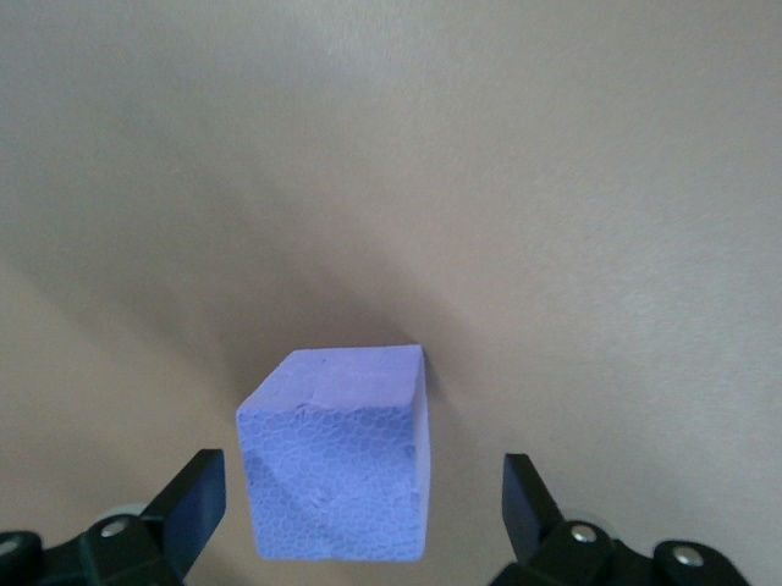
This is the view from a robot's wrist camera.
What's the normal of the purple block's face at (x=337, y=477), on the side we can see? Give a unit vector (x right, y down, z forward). (-0.08, 0.17, -0.98)
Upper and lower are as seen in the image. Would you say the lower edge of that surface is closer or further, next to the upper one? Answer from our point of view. Further.
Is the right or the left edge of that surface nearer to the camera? The right edge.
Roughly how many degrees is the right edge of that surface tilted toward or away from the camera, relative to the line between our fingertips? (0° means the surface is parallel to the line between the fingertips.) 4 degrees toward the camera.
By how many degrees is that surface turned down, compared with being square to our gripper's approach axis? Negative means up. 5
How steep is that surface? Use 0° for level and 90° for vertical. 2 degrees.
